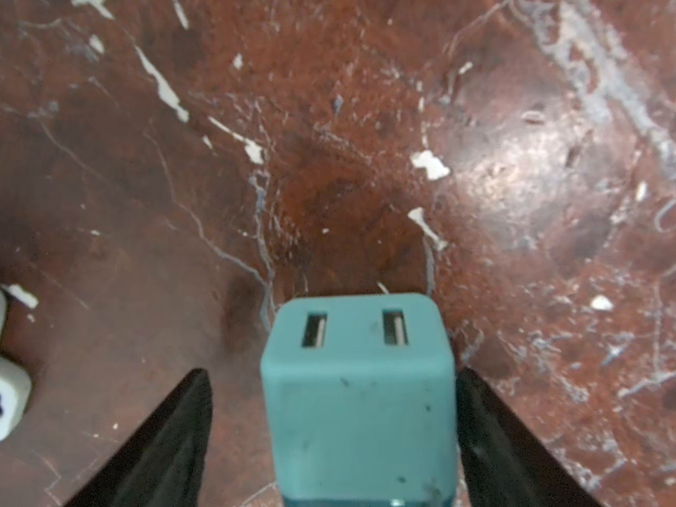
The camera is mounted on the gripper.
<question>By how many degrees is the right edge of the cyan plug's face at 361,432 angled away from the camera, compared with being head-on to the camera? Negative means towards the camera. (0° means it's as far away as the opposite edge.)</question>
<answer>-1</answer>
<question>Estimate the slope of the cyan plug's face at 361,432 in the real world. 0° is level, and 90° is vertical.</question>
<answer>7°</answer>
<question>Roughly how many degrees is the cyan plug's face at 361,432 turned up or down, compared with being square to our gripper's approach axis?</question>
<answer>14° up</answer>
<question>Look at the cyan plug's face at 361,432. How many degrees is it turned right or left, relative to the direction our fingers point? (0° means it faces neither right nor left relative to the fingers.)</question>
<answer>5° left</answer>
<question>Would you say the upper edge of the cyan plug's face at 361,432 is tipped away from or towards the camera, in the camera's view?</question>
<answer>towards</answer>
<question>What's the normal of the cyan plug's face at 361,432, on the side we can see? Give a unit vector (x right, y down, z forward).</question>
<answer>x=-0.06, y=0.38, z=-0.92</answer>
